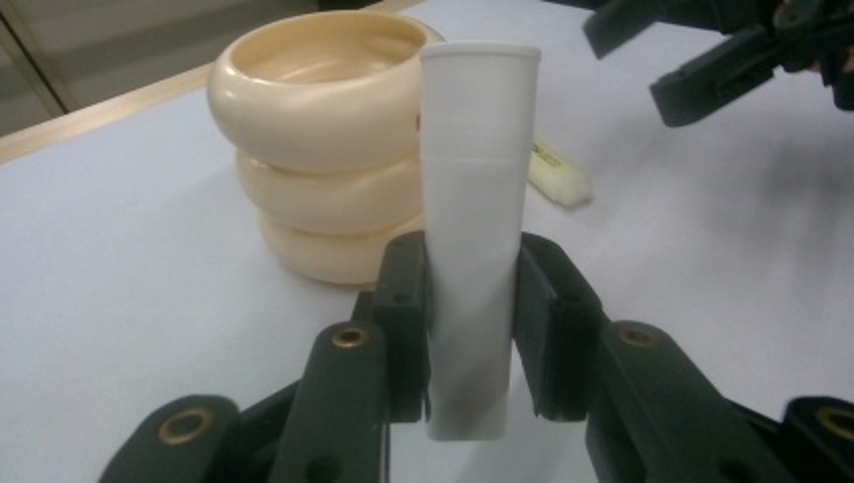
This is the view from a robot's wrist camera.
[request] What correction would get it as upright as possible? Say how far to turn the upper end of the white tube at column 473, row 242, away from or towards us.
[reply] Turn it towards us by 29 deg
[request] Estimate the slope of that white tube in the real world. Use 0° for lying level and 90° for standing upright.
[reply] 61 deg
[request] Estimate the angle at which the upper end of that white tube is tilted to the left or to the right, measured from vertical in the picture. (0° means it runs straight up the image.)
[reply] Right by 3 deg
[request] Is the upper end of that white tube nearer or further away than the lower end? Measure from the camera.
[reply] Nearer
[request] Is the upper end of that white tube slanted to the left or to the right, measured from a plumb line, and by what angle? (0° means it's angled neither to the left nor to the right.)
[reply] Left by 1 deg
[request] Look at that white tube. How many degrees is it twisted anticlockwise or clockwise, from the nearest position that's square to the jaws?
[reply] Clockwise by 1 deg
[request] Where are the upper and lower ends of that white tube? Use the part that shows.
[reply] column 482, row 43 and column 464, row 441
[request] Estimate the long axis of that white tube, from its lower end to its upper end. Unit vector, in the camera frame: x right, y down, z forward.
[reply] (0.01, -0.96, -0.28)
